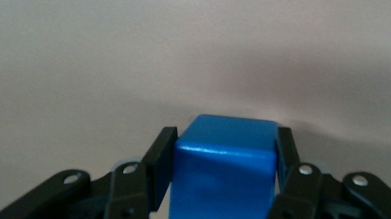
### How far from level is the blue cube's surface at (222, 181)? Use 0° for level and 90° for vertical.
0 degrees

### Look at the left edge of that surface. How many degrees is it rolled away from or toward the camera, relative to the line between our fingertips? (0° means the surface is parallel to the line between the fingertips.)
Away from the camera by 6 degrees

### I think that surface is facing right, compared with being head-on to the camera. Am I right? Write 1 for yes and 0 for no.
0

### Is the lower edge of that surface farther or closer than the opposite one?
Farther

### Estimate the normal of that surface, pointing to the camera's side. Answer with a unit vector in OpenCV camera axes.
[-0.26, 0.29, -0.92]

